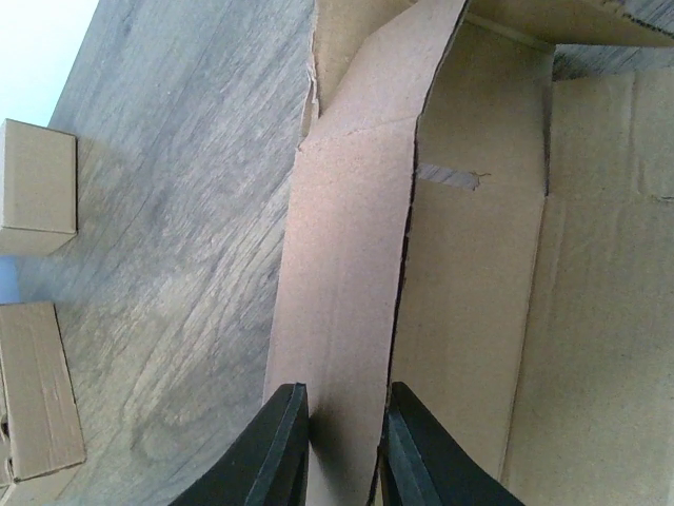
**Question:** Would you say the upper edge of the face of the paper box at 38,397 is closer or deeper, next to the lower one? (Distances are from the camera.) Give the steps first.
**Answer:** Normal (right, down, forward): (0.58, -0.66, -0.48)
Result: Deeper.

